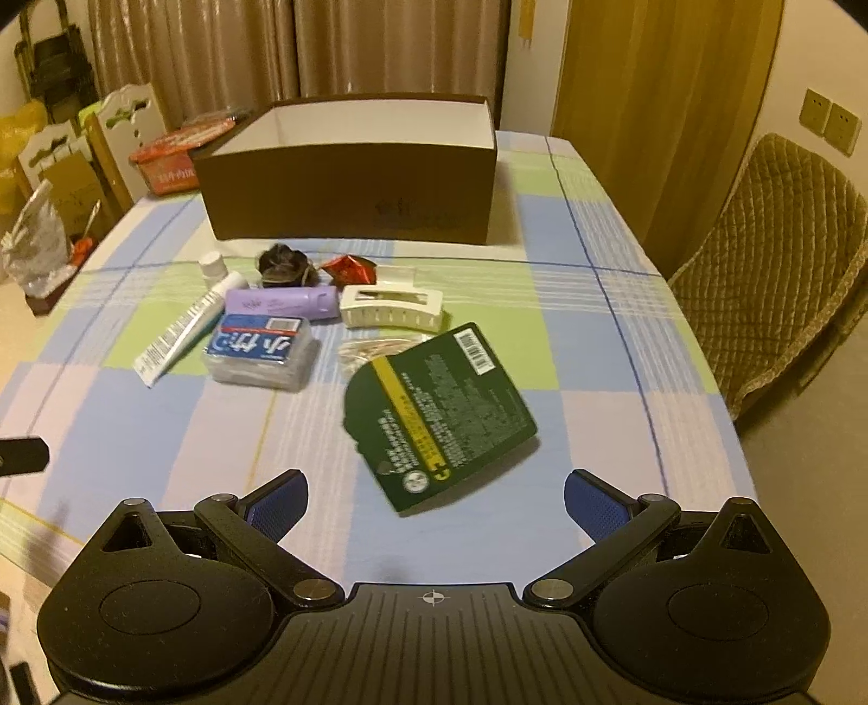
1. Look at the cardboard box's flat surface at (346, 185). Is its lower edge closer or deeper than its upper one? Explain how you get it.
Normal (right, down, forward): x=-0.08, y=0.76, z=-0.65
Result: deeper
